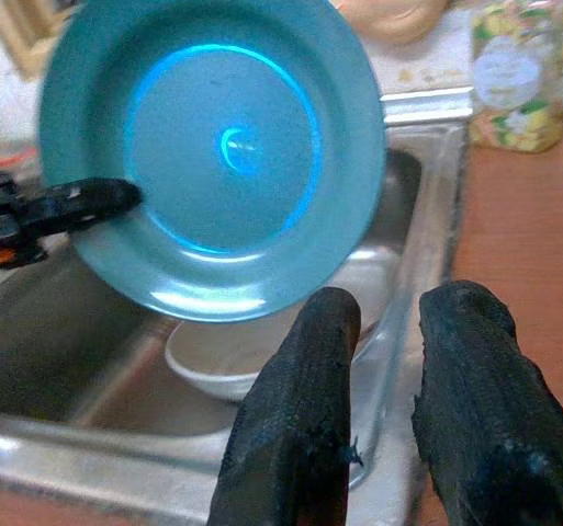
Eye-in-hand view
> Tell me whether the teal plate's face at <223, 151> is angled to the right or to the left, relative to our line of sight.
to the left
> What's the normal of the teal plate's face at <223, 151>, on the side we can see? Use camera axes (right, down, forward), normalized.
[-0.32, 0.22, -0.92]
